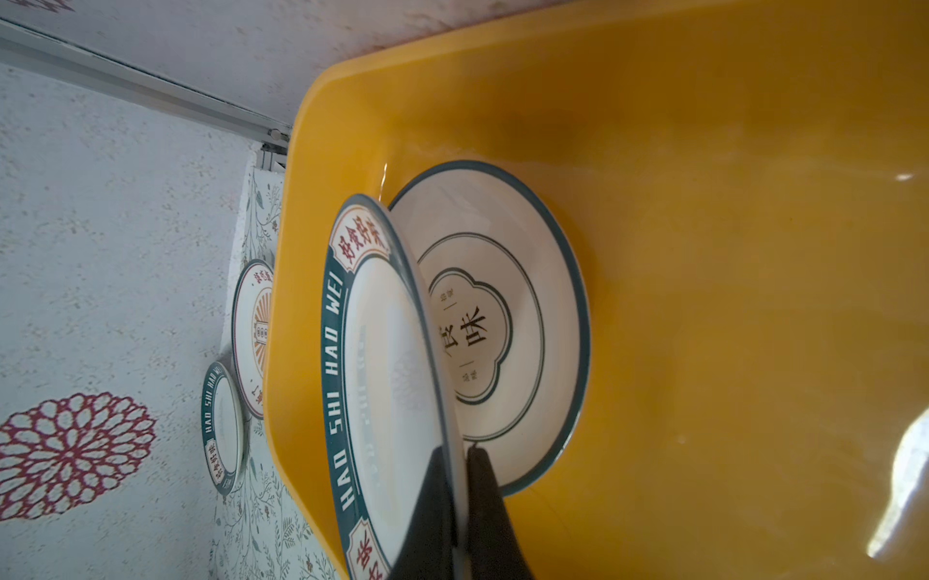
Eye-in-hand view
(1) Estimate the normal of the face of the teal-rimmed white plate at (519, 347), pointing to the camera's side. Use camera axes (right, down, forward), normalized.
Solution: (-0.65, 0.02, -0.76)
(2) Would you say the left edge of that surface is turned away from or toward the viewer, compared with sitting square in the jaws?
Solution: away from the viewer
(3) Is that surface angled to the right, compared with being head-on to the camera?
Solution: no
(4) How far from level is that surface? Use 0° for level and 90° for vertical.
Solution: 2°
